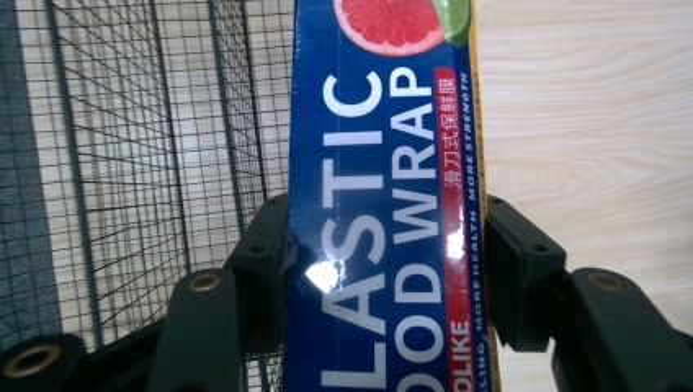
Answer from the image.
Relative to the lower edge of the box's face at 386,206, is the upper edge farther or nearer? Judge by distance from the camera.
farther
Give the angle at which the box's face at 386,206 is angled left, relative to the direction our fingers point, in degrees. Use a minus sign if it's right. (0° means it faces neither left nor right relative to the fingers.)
6
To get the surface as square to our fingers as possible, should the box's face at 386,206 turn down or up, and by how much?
turn it 29 degrees down
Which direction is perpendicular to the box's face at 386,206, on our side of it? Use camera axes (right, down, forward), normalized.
[-0.10, -0.18, -0.98]
